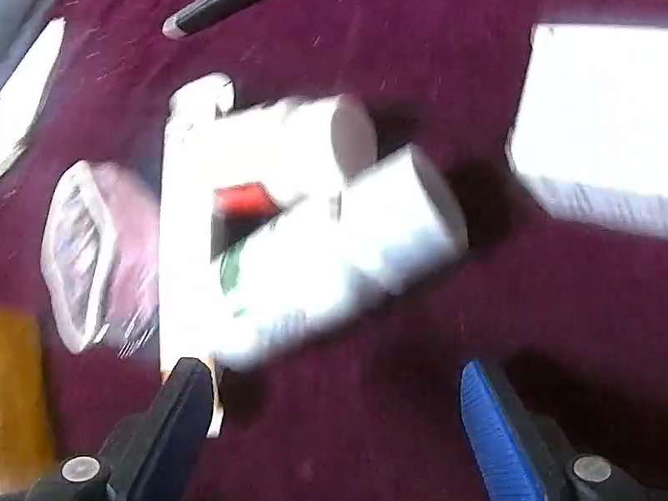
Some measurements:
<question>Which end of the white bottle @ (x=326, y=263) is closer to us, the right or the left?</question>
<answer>the right end</answer>
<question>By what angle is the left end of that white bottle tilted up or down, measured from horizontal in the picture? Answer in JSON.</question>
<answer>{"direction": "down", "degrees": 31}</answer>
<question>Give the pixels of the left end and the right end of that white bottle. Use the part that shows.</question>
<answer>(x=203, y=337) and (x=449, y=188)</answer>
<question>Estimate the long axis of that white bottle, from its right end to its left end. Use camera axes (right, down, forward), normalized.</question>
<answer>x=-0.79, y=0.48, z=0.38</answer>
